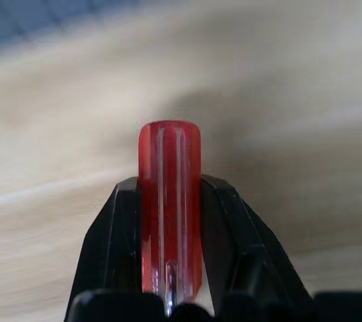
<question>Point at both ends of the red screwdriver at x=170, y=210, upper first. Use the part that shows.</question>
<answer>x=169, y=120 and x=172, y=311</answer>
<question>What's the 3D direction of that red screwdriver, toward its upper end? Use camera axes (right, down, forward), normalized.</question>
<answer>(-0.02, -1.00, 0.08)</answer>
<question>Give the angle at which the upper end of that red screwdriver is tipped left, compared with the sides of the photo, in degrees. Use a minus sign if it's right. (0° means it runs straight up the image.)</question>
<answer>1</answer>
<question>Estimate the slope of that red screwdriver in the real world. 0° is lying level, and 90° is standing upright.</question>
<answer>9°.</answer>
